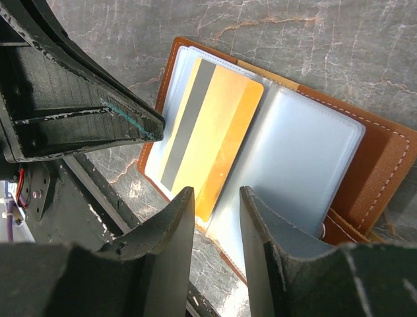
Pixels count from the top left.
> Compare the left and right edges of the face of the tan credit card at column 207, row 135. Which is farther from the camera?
the left edge
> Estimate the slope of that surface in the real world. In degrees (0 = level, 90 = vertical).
4 degrees
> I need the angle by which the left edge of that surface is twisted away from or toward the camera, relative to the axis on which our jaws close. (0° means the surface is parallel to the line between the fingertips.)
away from the camera by 41 degrees
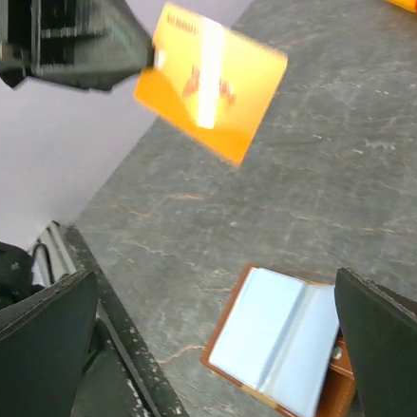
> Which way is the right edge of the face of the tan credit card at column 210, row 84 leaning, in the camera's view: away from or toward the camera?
toward the camera
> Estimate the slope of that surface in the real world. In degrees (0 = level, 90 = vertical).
37 degrees
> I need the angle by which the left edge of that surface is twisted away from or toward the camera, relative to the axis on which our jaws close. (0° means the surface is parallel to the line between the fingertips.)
away from the camera by 31 degrees
